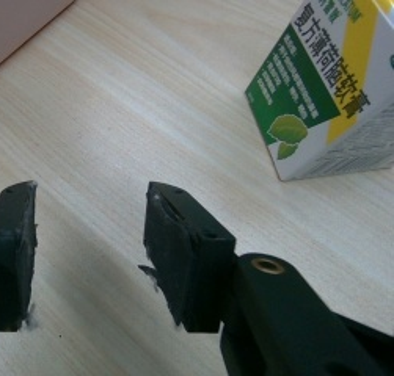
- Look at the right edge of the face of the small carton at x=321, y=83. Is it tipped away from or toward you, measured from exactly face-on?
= Toward
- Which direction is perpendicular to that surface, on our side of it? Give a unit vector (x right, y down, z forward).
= [-0.91, 0.13, -0.39]
